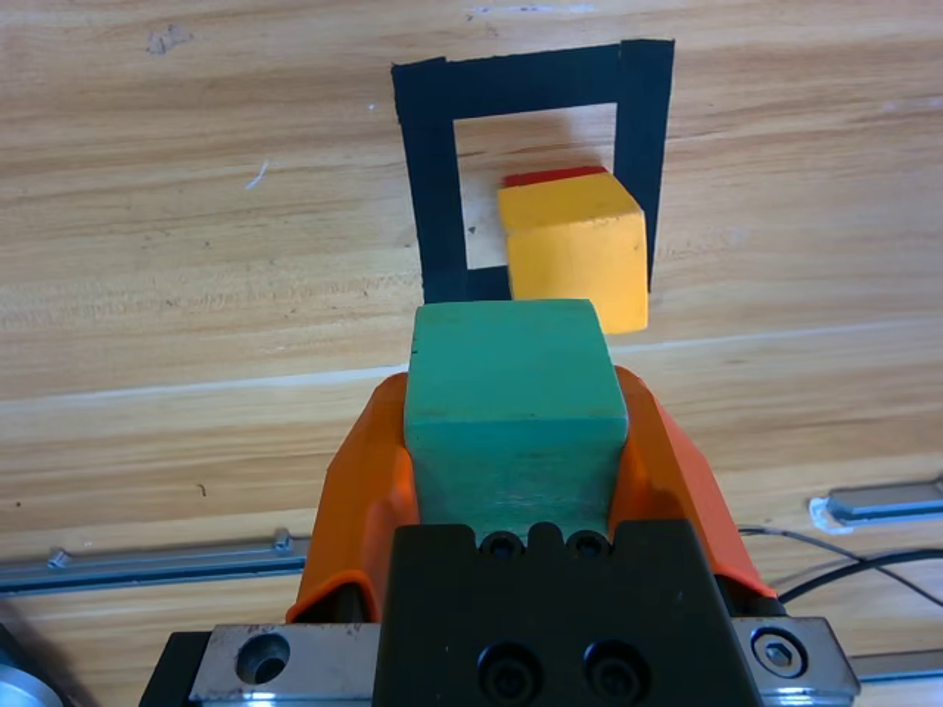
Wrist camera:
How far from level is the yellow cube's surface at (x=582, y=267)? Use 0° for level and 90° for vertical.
2 degrees
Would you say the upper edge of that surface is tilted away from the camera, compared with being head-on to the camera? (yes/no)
no
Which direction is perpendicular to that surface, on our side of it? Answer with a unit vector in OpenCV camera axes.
[0.01, 0.52, -0.85]
